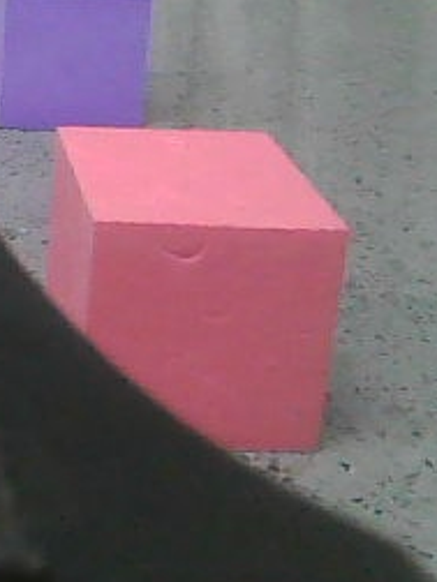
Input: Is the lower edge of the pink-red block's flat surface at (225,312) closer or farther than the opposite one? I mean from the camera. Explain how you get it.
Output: Normal (right, down, forward): (0.20, 0.49, -0.85)
Result: farther
